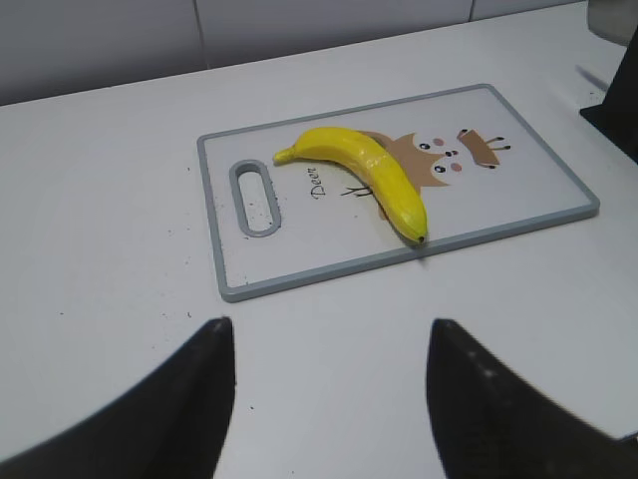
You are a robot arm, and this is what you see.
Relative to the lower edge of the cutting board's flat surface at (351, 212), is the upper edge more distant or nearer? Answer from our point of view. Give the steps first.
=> Normal (right, down, forward): (-0.03, -0.65, -0.76)
Result: More distant
